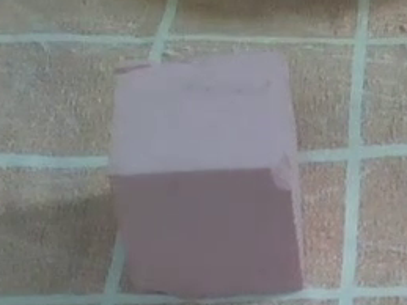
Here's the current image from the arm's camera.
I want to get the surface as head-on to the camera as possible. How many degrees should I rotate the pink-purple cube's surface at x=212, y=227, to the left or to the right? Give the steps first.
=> Normal (right, down, forward): x=-0.07, y=0.69, z=-0.72
Result: Turn it 6° right
